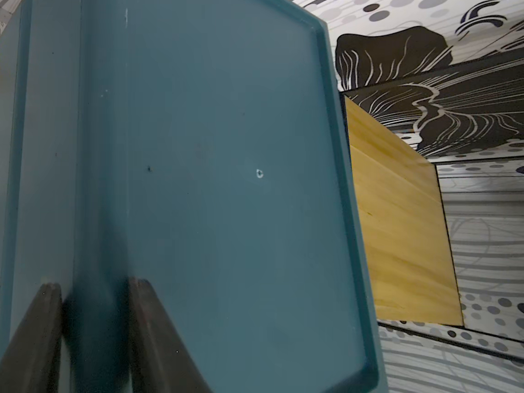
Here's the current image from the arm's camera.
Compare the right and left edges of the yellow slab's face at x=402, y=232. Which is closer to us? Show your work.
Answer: Normal (right, down, forward): (0.87, -0.07, -0.49)
Result: left
